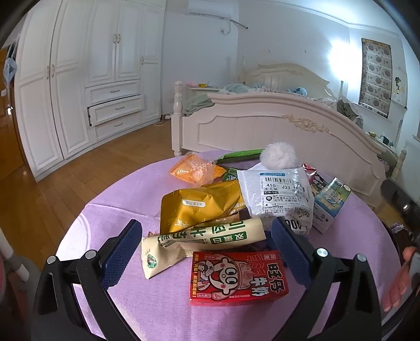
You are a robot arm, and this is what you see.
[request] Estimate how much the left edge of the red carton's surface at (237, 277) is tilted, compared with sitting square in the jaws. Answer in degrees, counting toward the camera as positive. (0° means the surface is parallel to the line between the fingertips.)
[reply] 2
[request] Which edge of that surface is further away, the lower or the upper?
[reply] upper
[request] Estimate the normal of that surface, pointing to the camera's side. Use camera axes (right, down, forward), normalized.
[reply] x=0.06, y=-0.79, z=-0.61
